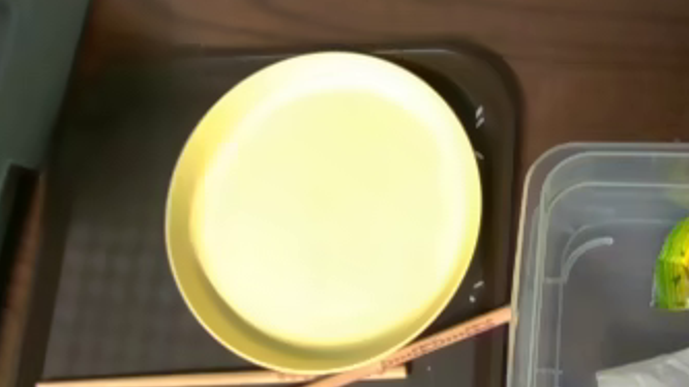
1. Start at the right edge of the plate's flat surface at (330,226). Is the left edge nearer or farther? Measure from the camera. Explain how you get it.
Normal (right, down, forward): (-0.27, -0.25, -0.93)
Result: Farther.
